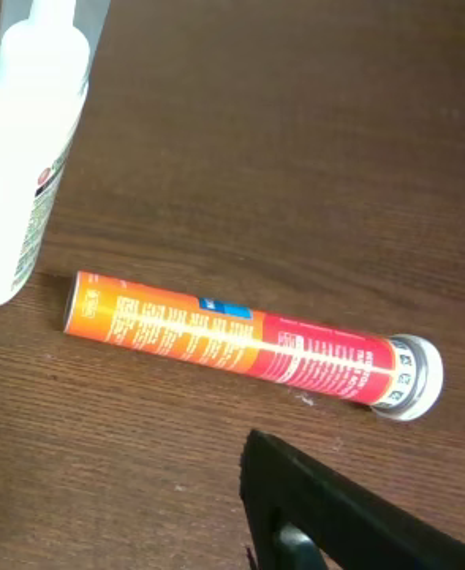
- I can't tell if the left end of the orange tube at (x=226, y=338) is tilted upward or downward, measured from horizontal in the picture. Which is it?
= up
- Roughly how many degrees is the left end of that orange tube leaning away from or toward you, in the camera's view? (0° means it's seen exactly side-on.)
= 22 degrees toward
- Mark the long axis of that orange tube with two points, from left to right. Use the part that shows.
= (x=69, y=299) and (x=441, y=392)
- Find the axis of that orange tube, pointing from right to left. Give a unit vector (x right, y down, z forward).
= [-0.91, -0.24, -0.34]
